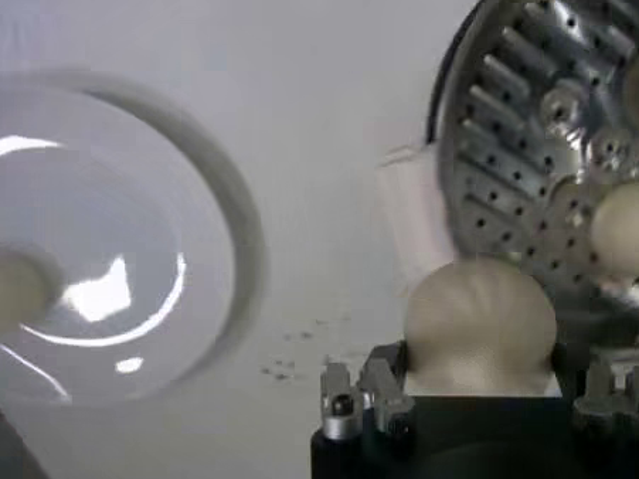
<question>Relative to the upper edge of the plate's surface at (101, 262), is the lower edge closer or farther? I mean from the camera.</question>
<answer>Farther</answer>
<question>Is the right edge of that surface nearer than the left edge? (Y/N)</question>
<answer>Y</answer>
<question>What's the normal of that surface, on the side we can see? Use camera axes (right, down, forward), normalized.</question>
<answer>x=-0.15, y=0.24, z=-0.96</answer>
